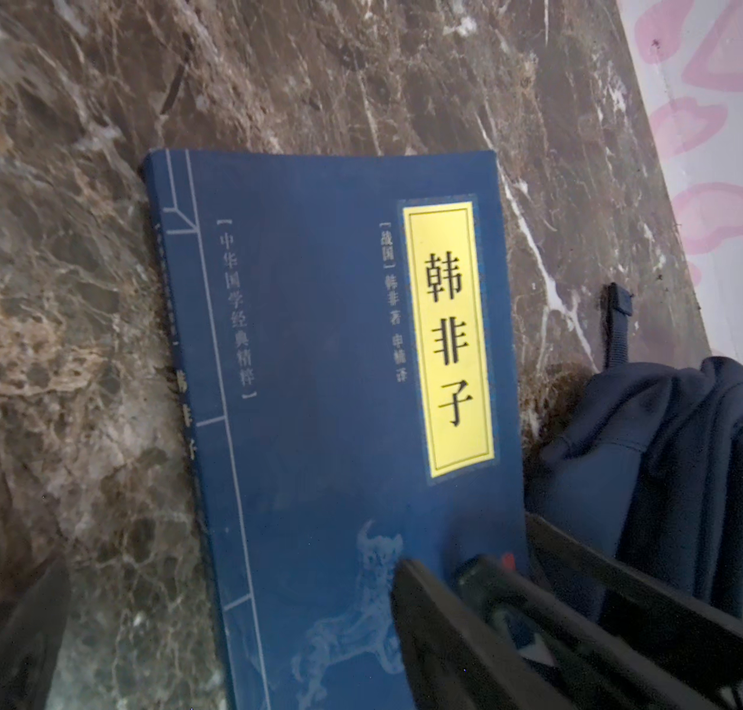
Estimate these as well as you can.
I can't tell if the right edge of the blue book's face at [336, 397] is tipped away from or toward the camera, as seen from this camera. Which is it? Away from the camera
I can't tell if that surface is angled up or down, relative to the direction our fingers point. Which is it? Up
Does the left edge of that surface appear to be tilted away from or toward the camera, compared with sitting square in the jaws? Toward the camera
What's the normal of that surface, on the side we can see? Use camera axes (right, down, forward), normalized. (0.67, -0.01, -0.74)
